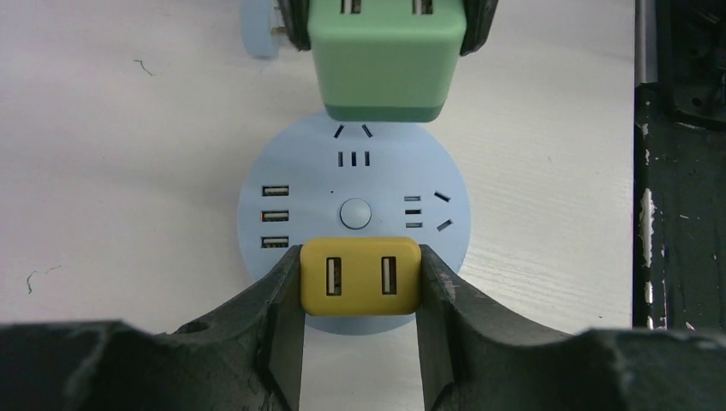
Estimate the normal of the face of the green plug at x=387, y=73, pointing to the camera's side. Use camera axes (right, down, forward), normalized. [-0.03, 0.92, -0.38]
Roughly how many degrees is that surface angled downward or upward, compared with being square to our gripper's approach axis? 17 degrees down
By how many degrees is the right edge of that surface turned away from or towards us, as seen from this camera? 0 degrees
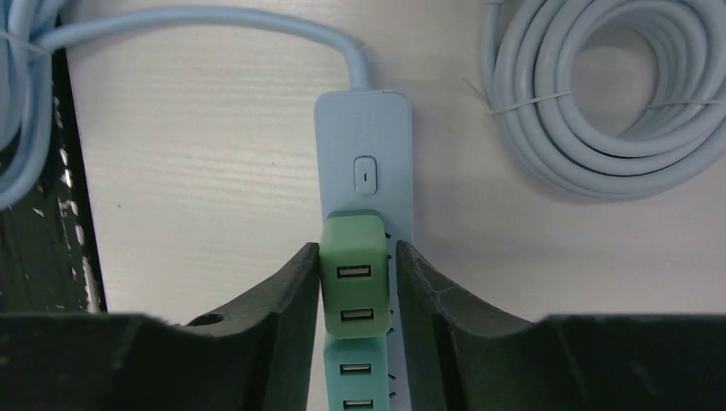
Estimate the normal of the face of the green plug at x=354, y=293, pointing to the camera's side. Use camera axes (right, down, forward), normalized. [0.03, 0.22, -0.97]
